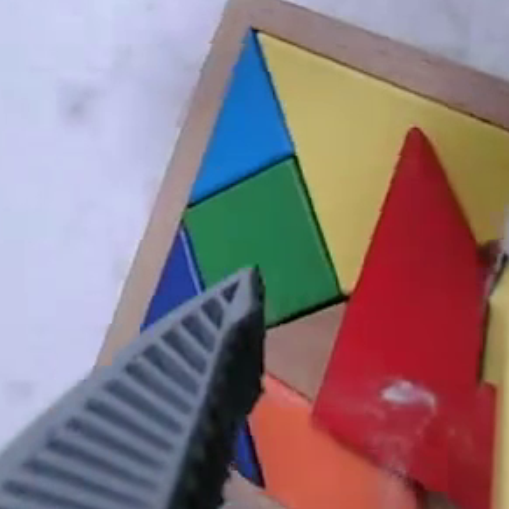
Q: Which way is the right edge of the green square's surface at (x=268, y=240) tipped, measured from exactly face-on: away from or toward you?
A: toward me
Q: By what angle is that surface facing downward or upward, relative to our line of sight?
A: 0°
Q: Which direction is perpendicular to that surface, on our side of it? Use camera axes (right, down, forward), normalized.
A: [-0.51, 0.01, -0.86]
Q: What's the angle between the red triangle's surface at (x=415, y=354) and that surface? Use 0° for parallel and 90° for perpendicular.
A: 1°
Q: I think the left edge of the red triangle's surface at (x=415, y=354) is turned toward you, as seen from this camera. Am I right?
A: no
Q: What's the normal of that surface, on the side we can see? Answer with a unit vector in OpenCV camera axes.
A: [-0.53, 0.02, -0.85]
